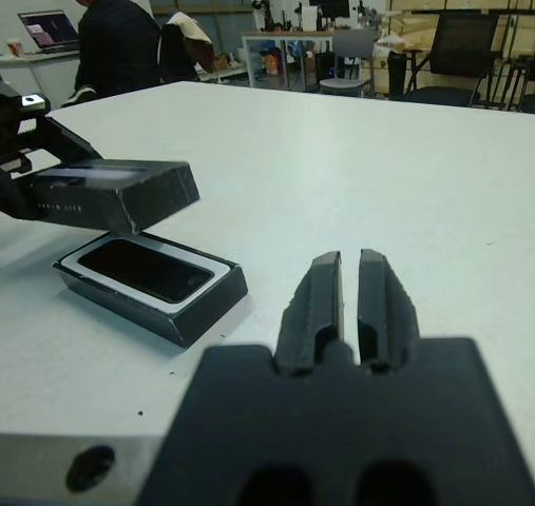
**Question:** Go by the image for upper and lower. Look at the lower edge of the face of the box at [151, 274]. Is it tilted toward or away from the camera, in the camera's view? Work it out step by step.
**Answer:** Normal (right, down, forward): x=-0.18, y=-0.80, z=-0.57
Result: toward

